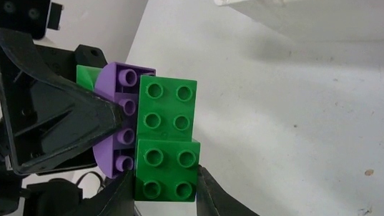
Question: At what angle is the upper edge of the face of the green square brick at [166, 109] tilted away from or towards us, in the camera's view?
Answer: away by 6°

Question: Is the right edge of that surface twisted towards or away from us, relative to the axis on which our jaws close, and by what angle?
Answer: away by 12°

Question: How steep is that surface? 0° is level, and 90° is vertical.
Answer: 67°

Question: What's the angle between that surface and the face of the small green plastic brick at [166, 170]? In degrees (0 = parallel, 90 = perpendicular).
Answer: 5°

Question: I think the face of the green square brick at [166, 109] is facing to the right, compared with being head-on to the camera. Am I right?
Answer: yes

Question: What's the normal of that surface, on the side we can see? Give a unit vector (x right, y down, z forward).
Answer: x=0.25, y=-0.11, z=-0.96

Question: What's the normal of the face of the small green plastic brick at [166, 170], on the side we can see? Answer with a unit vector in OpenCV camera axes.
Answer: x=0.17, y=-0.06, z=-0.98

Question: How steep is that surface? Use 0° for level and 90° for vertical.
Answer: 64°

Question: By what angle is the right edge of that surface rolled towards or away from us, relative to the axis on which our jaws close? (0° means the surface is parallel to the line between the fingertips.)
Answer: away by 7°

